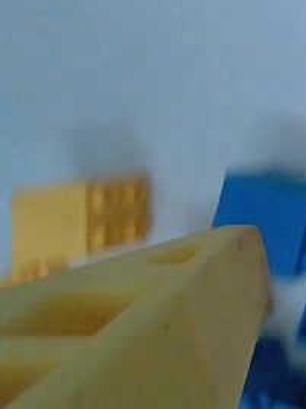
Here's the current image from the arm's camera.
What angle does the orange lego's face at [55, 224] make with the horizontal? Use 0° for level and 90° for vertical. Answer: 1 deg.
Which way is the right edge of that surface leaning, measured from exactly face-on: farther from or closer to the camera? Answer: Closer.
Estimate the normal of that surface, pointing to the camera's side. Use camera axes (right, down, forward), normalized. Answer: x=-0.66, y=0.09, z=-0.75
